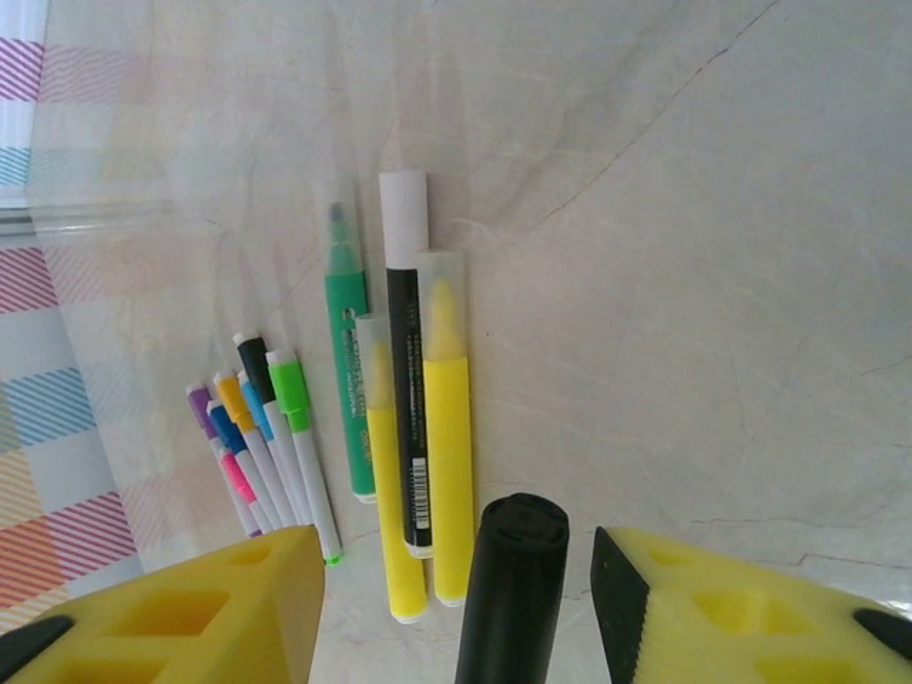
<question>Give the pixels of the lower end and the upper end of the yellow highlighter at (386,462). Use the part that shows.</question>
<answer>(405,623) and (369,315)</answer>
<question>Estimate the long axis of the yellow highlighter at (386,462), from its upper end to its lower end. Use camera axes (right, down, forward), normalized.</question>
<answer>[0.08, 0.98, 0.19]</answer>
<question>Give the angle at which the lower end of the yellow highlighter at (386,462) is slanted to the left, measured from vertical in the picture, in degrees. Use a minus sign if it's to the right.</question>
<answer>-7</answer>
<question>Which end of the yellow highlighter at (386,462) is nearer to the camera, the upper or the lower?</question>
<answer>The upper end.</answer>
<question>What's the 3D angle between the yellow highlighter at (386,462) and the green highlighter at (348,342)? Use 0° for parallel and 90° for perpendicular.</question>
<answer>2°.</answer>
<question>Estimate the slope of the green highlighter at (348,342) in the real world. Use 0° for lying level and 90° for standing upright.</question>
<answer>3°.</answer>
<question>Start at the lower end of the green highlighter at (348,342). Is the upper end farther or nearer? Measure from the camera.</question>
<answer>Nearer.</answer>
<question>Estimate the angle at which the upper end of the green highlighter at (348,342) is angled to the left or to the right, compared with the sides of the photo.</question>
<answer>5° to the left.</answer>
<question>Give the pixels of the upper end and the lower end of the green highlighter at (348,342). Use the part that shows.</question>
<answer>(335,180) and (361,503)</answer>
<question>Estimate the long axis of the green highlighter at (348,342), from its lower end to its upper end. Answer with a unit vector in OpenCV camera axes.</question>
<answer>[-0.04, -0.98, -0.18]</answer>
